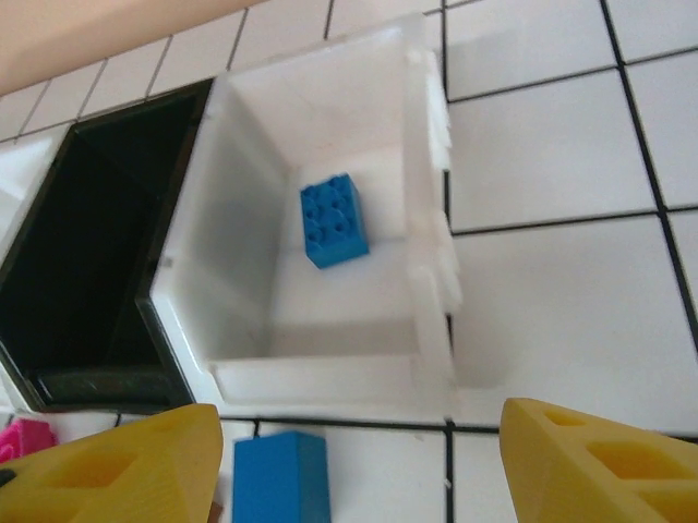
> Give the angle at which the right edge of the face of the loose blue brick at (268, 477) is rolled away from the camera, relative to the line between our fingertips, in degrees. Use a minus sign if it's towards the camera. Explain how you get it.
Normal (right, down, forward): [-0.35, -0.44, -0.82]
Line between the fingertips: [1.00, -0.02, -0.01]
Result: -19
